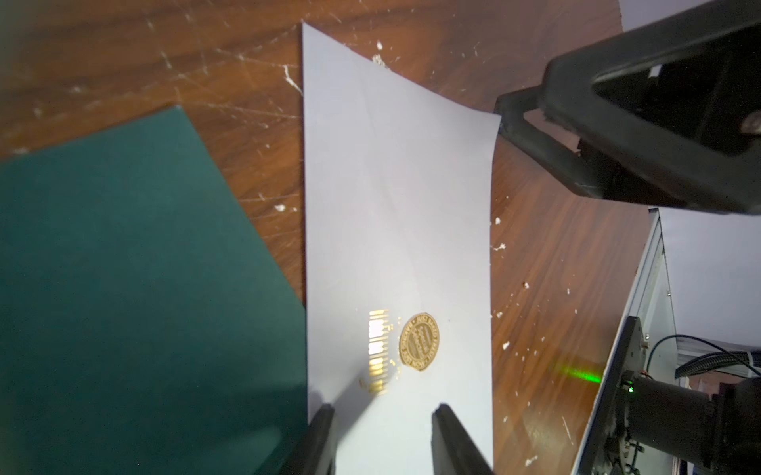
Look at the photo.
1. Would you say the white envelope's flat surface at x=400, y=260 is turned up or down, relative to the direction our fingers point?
up
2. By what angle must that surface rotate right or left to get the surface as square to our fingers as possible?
turn it 39° left
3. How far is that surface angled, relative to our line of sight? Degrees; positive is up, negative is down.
0
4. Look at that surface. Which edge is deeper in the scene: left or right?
the right edge
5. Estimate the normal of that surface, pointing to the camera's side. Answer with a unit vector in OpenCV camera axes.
(0.59, -0.06, -0.81)
